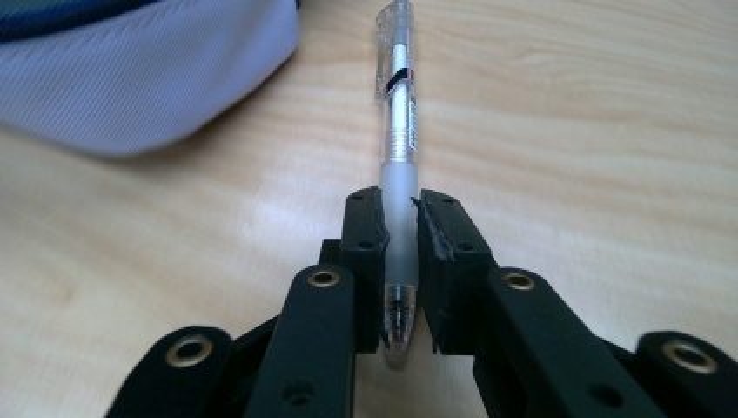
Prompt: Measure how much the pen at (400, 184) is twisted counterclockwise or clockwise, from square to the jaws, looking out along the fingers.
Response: 0°

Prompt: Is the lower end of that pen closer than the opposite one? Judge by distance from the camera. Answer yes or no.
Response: yes

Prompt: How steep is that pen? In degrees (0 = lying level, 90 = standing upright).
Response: 5°

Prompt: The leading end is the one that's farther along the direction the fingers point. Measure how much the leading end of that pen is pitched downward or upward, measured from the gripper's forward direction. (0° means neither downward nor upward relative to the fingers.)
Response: upward by 47°

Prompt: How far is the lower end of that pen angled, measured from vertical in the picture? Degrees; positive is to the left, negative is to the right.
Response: -2

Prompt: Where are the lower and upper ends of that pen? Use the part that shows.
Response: (407, 359) and (393, 0)

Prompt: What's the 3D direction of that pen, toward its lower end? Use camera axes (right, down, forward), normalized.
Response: x=0.00, y=0.91, z=-0.42

